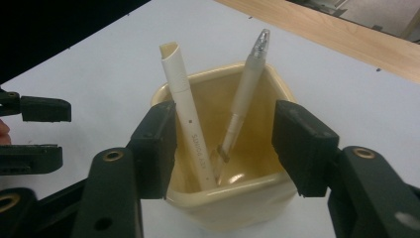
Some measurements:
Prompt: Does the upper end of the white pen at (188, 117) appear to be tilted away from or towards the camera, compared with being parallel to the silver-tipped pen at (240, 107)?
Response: Away.

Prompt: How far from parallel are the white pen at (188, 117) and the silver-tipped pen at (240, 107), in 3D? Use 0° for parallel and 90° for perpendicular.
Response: 27°.

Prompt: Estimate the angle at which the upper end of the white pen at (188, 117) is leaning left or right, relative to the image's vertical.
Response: Left by 17°.

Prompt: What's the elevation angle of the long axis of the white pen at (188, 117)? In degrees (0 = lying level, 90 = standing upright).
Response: 57°.

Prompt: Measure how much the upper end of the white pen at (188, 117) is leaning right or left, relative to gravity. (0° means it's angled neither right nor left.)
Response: Right by 5°.

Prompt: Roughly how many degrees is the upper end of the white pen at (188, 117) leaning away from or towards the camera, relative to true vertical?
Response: Away by 32°.

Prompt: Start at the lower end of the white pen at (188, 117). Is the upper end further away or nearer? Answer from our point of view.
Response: Nearer.

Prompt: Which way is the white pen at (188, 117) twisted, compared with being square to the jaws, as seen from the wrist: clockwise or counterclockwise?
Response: Counterclockwise.

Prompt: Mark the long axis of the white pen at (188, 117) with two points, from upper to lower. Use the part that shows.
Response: (166, 43) and (210, 189)

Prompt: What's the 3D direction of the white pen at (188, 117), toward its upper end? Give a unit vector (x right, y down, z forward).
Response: (-0.23, -0.89, -0.39)

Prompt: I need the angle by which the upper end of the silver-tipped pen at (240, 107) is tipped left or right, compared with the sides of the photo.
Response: Right by 19°.

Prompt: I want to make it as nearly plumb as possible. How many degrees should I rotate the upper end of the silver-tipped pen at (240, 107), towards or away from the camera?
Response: Turn it towards the camera by 27°.

